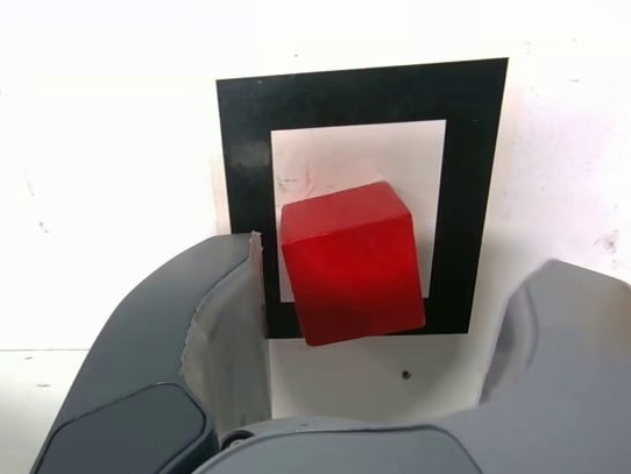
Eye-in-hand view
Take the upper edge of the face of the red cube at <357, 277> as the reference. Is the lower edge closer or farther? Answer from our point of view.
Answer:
Farther
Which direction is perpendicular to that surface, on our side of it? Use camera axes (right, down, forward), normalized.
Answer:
[0.06, 0.35, -0.94]
